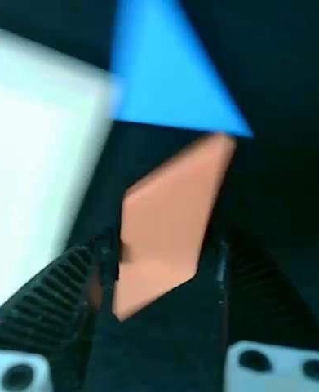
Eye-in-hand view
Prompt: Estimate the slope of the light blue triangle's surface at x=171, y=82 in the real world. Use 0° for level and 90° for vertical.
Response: 2°

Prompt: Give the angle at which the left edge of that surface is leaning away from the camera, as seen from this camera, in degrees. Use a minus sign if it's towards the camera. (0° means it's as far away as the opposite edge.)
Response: -2

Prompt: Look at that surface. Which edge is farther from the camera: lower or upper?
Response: Lower

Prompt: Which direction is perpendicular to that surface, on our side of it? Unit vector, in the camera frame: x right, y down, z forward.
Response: (0.01, 0.53, -0.85)

